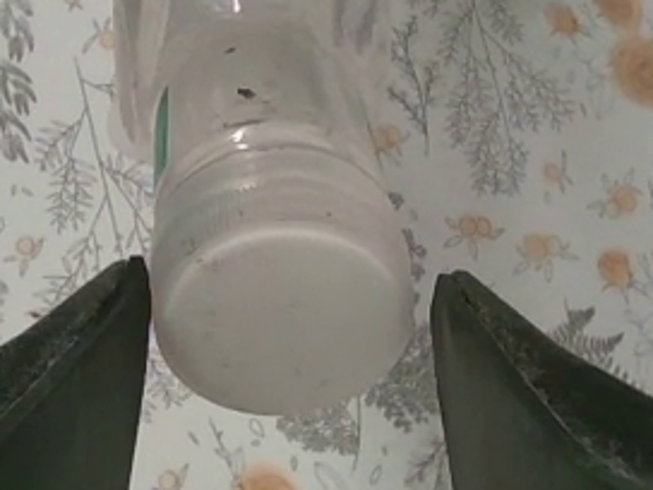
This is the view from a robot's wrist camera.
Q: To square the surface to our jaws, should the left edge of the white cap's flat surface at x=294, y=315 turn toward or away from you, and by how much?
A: turn it away from me by 6°
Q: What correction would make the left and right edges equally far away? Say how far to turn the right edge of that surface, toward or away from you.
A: turn it toward me by 8°
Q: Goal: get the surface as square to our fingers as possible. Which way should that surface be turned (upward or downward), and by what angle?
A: turn it downward by 18°
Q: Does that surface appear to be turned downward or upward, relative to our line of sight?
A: downward
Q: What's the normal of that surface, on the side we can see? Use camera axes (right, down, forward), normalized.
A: x=0.13, y=0.59, z=-0.80
